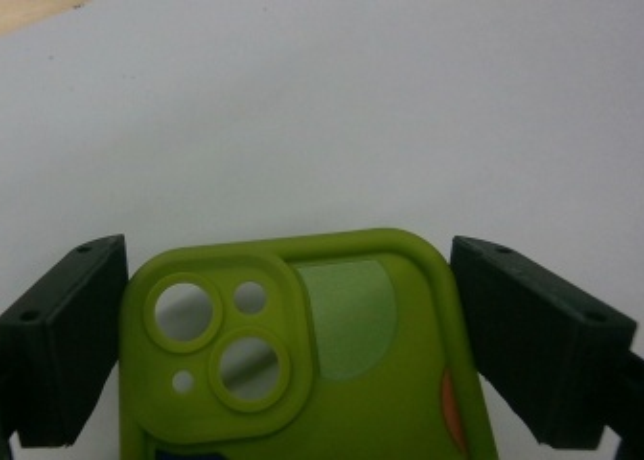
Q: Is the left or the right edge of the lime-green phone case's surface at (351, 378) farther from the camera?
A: right
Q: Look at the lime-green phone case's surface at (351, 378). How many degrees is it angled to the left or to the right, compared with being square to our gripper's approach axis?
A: left by 1°
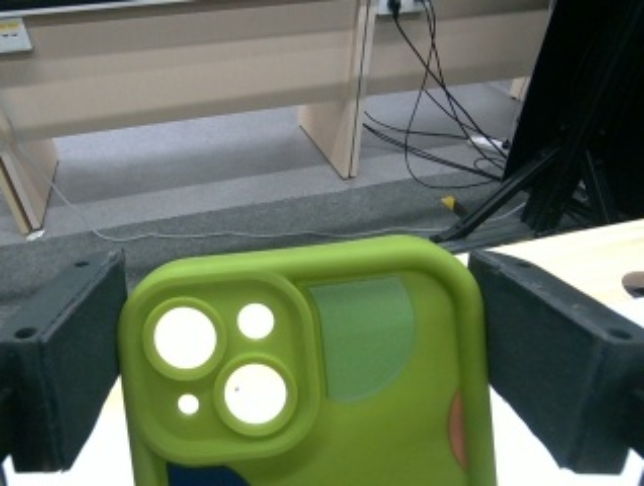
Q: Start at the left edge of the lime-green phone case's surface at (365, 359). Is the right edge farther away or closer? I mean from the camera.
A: farther away
